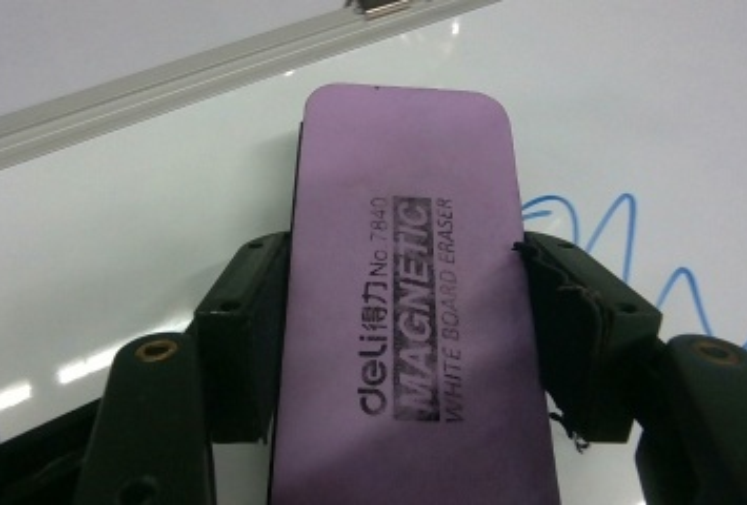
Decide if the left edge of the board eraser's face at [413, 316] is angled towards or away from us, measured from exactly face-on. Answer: towards us
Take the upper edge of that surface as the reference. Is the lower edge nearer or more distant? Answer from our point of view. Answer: nearer
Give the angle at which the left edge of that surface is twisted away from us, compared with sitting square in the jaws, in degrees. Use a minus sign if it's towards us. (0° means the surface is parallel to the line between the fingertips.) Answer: -4
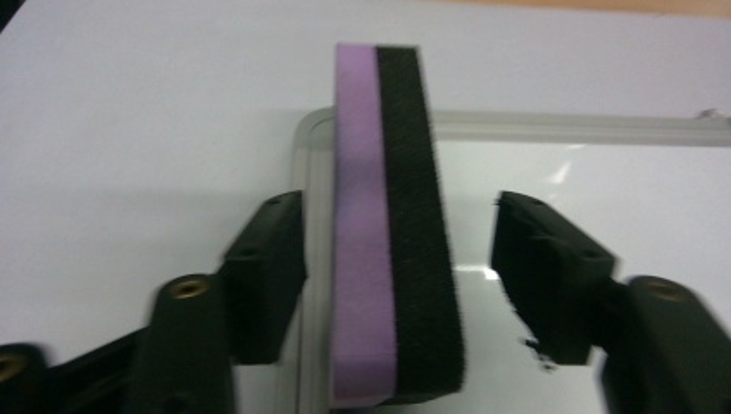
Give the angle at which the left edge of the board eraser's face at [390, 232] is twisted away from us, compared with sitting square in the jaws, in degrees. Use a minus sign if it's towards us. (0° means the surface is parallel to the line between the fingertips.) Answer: -3
